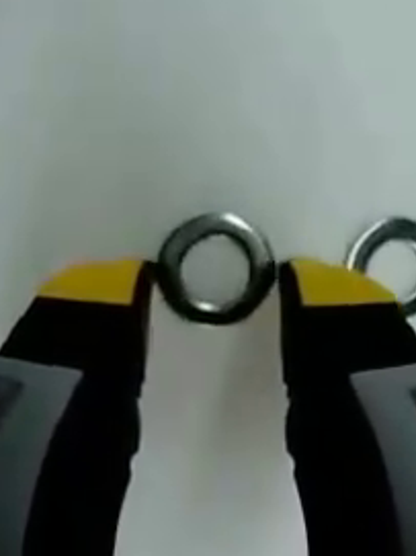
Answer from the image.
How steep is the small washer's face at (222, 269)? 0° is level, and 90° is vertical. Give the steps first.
Normal (right, down, forward): x=0.01, y=0.13, z=-0.99
Up: x=0.01, y=0.12, z=-0.99
Result: 1°
